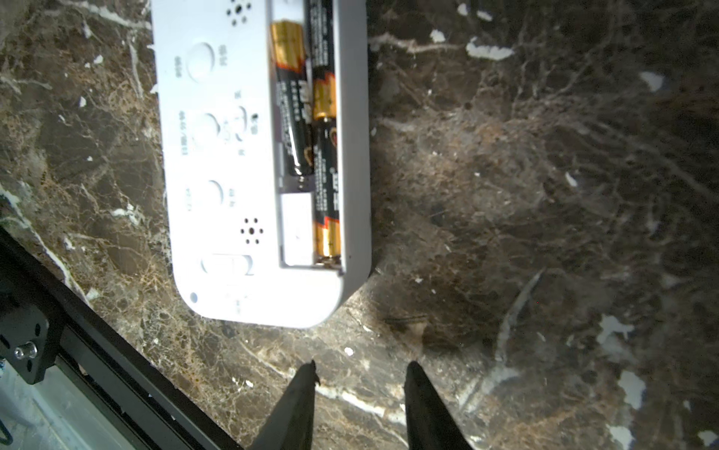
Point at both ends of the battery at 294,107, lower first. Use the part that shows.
302,176 and 285,20
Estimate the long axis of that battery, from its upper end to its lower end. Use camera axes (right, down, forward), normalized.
x=0.07, y=0.98, z=0.18
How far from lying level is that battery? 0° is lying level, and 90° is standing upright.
8 deg.
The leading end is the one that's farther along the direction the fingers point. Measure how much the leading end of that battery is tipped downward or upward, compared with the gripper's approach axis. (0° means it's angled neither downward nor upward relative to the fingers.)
Upward by 75 deg.
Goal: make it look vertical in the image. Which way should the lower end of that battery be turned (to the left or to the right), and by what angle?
Turn it to the left by 6 deg.
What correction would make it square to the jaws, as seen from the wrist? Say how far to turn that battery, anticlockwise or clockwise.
Turn it clockwise by 5 deg.
